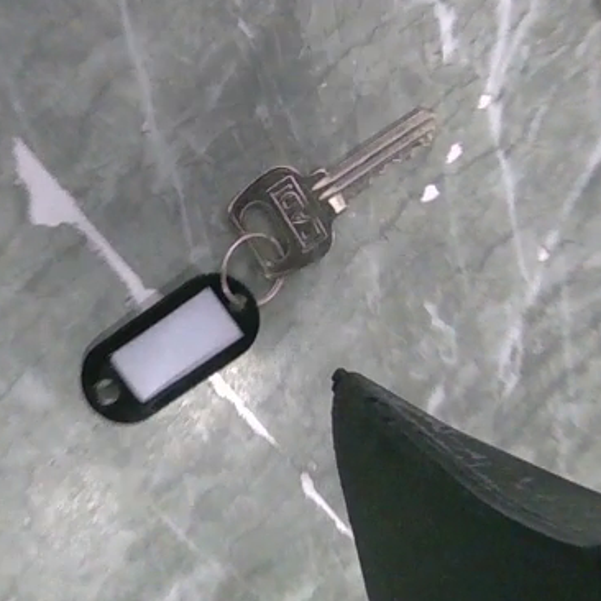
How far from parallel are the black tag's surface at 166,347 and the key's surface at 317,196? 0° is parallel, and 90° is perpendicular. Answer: 0 degrees
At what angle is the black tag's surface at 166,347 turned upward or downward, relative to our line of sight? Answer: down by 20 degrees
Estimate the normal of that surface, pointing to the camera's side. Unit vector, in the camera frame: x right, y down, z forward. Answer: x=0.27, y=0.28, z=-0.92
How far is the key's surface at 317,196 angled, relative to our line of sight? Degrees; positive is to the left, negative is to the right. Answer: -17
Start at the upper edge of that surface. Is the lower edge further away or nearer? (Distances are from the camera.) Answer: further away
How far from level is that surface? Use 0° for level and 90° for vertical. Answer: 1 degree
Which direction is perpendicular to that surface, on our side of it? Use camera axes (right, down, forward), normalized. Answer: x=0.26, y=0.29, z=-0.92
